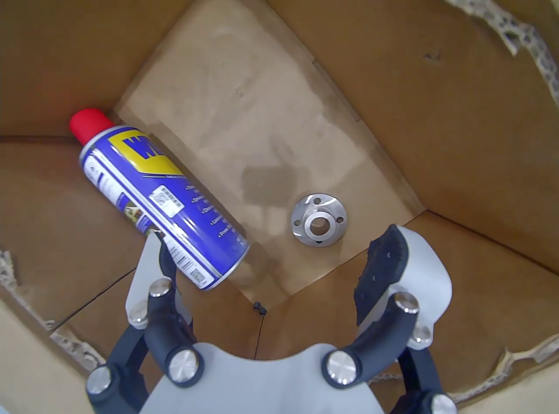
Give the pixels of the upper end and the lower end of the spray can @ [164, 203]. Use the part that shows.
[77, 113] and [231, 271]
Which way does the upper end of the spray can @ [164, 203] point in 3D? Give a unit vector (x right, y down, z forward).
(-0.67, -0.74, -0.10)
